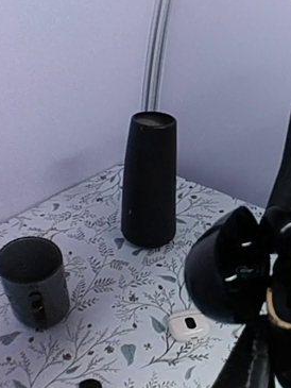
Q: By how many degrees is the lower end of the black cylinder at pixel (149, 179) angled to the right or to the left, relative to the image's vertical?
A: Left by 4 degrees
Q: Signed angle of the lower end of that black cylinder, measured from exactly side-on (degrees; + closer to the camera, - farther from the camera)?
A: -27
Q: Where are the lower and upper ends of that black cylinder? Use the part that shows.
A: (146, 247) and (156, 112)
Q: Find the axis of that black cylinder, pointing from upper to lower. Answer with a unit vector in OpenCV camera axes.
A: x=-0.06, y=0.88, z=0.47
